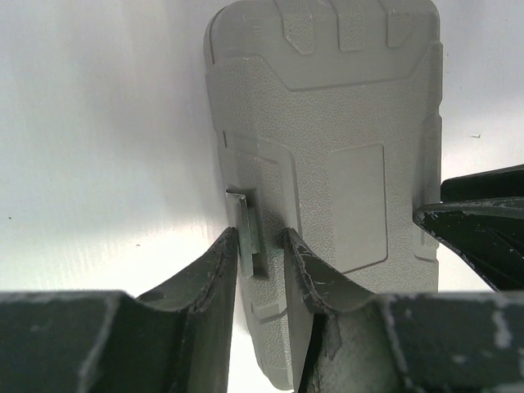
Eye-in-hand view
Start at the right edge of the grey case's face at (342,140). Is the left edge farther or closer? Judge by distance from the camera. closer
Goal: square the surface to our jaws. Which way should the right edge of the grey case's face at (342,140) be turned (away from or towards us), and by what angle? turn it 19 deg towards us
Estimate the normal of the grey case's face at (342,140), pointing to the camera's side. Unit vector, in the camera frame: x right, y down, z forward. x=0.32, y=0.20, z=-0.93
